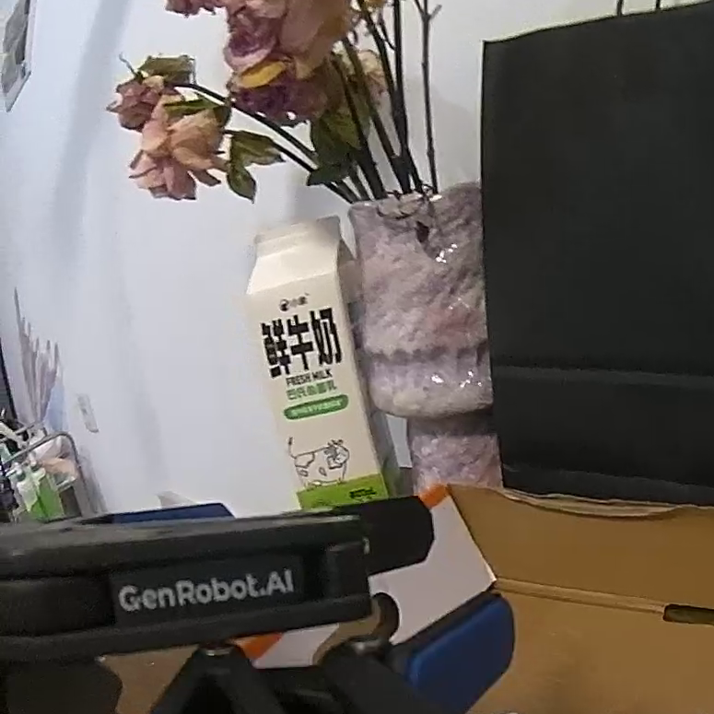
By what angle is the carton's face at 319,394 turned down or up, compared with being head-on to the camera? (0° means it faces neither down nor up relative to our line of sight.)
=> Down by 16°
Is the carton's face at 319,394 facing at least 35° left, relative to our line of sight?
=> Nope
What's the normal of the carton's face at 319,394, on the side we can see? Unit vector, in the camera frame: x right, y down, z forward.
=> x=-0.19, y=0.21, z=-0.96
